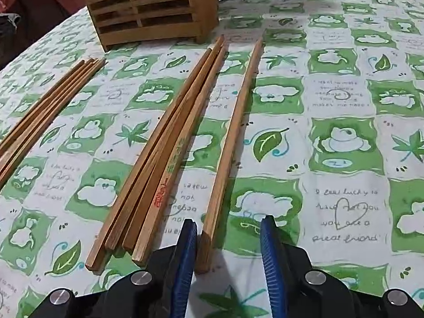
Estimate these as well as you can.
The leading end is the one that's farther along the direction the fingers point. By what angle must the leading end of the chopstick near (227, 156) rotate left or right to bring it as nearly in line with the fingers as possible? Turn it left by 14°
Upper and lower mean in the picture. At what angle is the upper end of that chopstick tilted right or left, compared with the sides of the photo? Right by 15°
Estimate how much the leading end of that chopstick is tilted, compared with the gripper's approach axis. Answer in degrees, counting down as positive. -36
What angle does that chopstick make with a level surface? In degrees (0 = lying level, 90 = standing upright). 1°
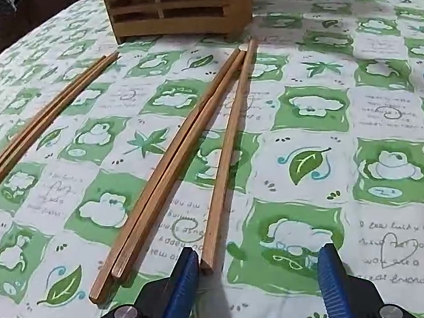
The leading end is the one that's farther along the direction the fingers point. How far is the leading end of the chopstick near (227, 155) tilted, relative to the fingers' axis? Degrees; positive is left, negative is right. -6
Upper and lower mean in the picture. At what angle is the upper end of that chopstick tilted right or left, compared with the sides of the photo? Right by 12°
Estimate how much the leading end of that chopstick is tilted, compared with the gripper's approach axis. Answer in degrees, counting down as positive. -35
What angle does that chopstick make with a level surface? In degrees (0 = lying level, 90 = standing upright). 1°
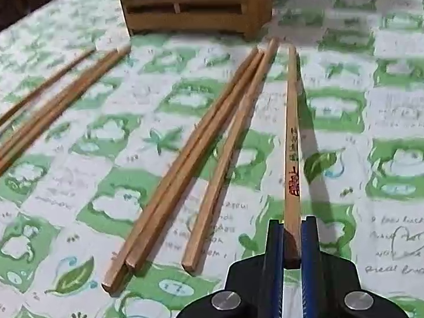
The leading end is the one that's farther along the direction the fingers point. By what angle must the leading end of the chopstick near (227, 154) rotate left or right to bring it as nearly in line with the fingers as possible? Turn it left by 9°
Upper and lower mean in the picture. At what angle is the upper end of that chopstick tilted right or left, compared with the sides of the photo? Right by 21°
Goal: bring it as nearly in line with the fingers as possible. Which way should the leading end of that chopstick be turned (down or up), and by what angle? Turn it down by 27°
